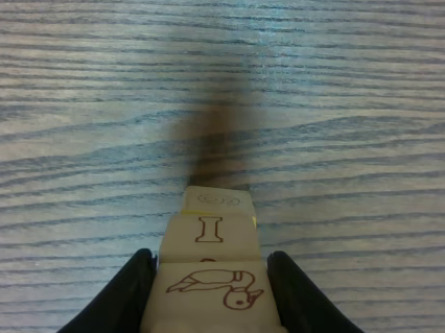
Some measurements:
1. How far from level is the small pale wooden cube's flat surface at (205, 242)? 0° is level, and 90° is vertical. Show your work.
Normal (right, down, forward): (0.02, -0.95, -0.31)
Up: (0.01, 0.25, -0.97)
Result: 86 degrees
